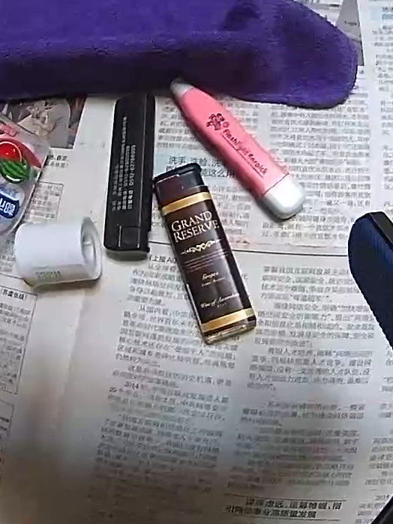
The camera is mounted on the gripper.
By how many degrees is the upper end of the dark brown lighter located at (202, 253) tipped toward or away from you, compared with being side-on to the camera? away by 12°
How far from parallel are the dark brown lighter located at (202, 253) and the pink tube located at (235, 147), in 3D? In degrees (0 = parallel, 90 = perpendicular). 17°
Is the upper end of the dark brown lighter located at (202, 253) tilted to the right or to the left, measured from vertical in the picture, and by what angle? left by 20°
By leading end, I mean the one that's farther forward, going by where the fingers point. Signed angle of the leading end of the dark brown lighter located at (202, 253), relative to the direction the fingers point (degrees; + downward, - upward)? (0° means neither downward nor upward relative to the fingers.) -39
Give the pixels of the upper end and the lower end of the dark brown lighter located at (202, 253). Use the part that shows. (171, 169) and (232, 336)
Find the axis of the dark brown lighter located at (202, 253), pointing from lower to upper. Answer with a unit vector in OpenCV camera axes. x=-0.33, y=-0.92, z=0.19
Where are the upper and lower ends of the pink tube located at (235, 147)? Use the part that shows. (174, 80) and (296, 213)
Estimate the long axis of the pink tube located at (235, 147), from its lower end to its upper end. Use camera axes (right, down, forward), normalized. x=-0.59, y=-0.78, z=0.20
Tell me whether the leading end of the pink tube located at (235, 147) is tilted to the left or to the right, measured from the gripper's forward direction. left
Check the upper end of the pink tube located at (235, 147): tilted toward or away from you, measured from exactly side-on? away
